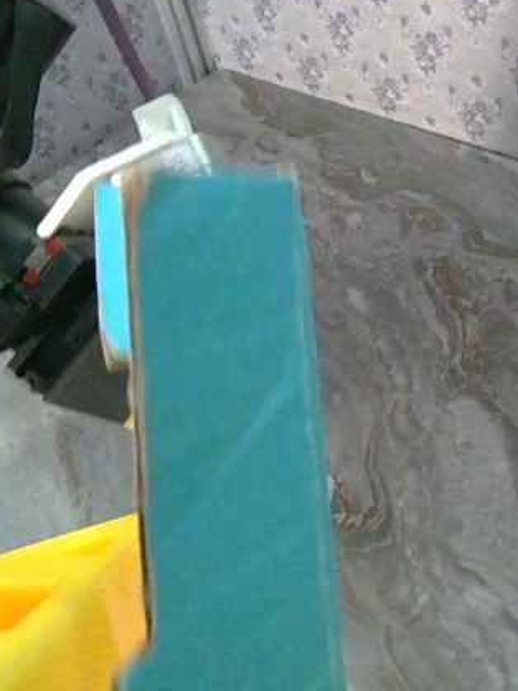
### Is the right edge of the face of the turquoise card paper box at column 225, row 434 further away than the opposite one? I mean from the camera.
Yep

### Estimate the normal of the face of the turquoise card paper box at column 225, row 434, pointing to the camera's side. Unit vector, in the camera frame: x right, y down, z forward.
x=0.24, y=0.06, z=-0.97

